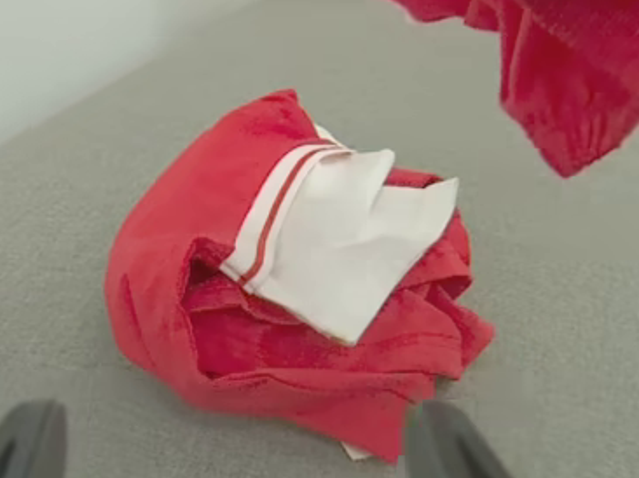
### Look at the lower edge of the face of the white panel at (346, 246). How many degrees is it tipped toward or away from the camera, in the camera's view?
51° toward

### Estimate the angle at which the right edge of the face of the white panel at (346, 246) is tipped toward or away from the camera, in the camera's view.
2° toward

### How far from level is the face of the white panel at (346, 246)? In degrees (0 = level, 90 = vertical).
14°

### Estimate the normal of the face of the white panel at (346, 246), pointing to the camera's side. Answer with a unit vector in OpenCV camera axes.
x=-0.05, y=-0.78, z=-0.63

